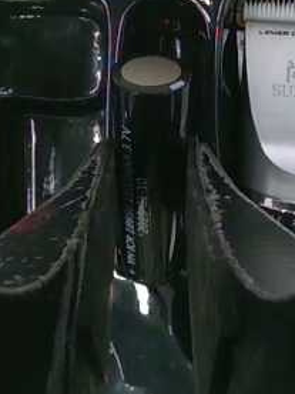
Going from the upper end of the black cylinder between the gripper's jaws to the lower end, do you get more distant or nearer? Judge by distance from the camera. more distant
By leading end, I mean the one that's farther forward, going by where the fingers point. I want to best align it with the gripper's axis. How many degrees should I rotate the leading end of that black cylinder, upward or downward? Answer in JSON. {"turn": "down", "degrees": 66}
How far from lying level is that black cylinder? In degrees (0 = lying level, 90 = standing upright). 11 degrees
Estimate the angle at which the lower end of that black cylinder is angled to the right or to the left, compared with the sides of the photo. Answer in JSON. {"direction": "none", "degrees": 0}
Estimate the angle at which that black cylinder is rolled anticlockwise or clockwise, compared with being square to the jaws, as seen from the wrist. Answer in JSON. {"direction": "none", "degrees": 0}
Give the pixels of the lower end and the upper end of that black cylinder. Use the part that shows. x=150, y=283 and x=150, y=56
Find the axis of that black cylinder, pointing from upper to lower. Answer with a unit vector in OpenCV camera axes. x=0.01, y=0.79, z=0.61
